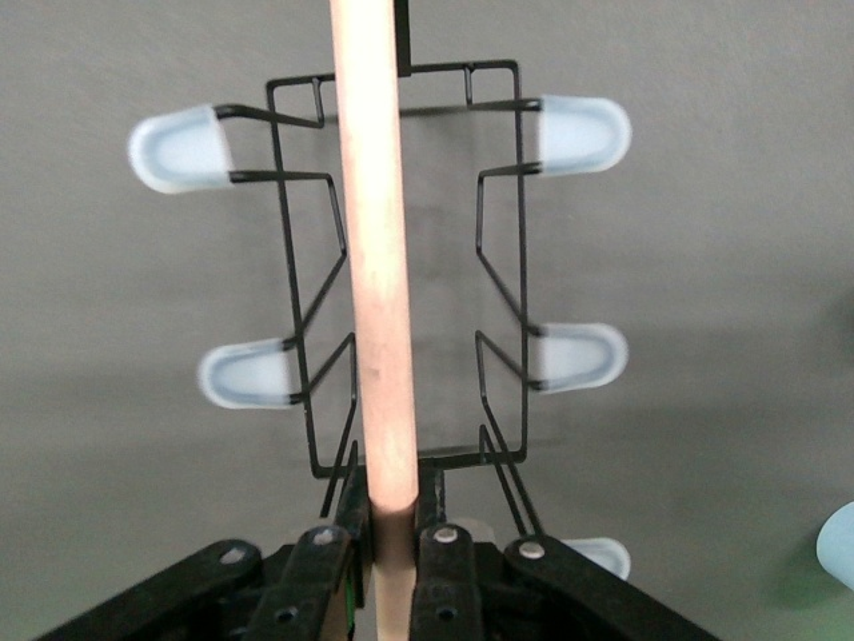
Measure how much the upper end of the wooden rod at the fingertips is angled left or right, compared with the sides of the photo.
4° left
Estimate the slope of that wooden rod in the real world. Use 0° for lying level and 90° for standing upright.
0°
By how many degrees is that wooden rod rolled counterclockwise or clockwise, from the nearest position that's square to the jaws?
1° counterclockwise
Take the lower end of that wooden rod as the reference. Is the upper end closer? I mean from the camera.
yep
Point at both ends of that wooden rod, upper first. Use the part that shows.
column 361, row 0 and column 403, row 639
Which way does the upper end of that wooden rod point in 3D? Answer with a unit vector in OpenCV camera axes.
[-0.04, -0.98, -0.21]
